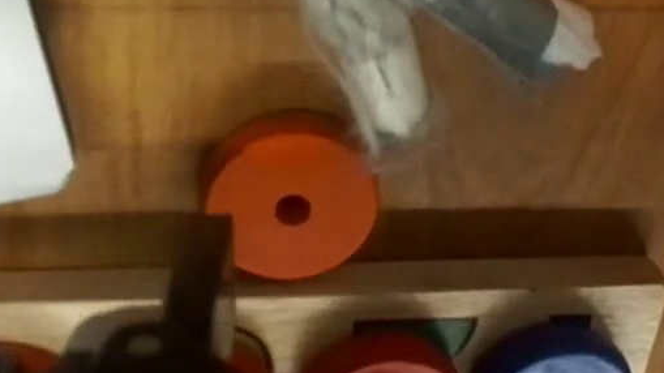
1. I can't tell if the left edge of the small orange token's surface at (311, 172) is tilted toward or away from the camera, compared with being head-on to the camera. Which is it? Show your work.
Normal (right, down, forward): [0.14, 0.51, -0.85]
Result: toward
